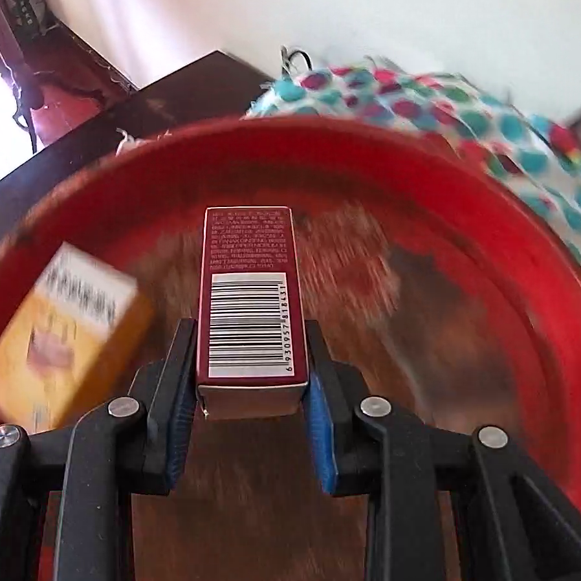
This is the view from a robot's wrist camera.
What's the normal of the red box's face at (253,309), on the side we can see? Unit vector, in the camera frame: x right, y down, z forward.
(0.09, -0.53, -0.84)
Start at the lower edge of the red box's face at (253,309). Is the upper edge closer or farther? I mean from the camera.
Farther
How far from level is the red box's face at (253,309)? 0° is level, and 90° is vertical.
10 deg
